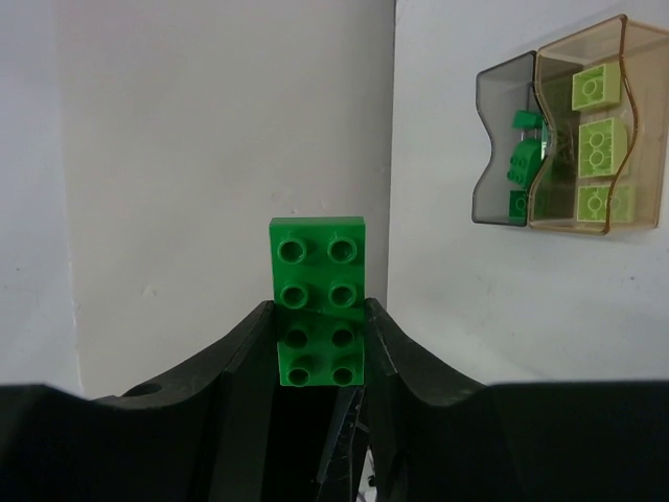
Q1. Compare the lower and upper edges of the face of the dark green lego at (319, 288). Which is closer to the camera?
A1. the upper edge

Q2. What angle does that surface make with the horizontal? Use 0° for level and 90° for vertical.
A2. 70 degrees

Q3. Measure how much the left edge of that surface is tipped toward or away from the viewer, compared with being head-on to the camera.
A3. away from the viewer by 3 degrees

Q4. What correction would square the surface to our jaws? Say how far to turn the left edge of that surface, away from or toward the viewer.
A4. 0 degrees

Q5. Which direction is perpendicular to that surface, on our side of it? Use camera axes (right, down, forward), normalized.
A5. [-0.01, 0.31, -0.95]

